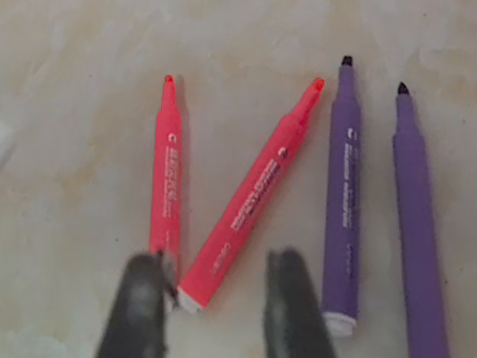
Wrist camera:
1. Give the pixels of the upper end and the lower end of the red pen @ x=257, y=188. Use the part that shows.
x=322, y=79 and x=186, y=307
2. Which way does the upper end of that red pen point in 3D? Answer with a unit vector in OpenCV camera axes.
x=0.57, y=-0.82, z=0.08
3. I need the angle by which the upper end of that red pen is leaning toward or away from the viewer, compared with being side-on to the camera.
away by 5°
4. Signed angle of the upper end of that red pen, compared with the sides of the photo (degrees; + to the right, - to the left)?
31
